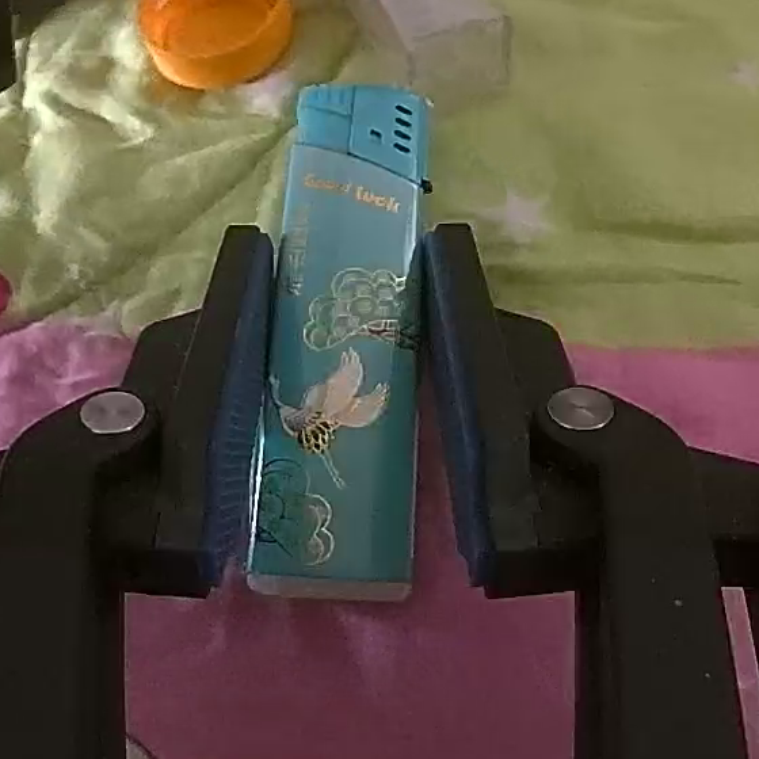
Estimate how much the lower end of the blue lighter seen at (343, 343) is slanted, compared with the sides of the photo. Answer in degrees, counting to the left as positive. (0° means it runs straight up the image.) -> 3
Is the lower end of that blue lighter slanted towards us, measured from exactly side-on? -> Yes
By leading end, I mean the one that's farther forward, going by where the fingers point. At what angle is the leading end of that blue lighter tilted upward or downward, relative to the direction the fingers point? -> 40° upward
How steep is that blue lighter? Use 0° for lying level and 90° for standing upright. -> 7°
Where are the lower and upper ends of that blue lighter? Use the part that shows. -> (329, 600) and (357, 82)
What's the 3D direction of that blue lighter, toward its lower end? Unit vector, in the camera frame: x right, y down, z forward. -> x=-0.04, y=0.98, z=-0.20
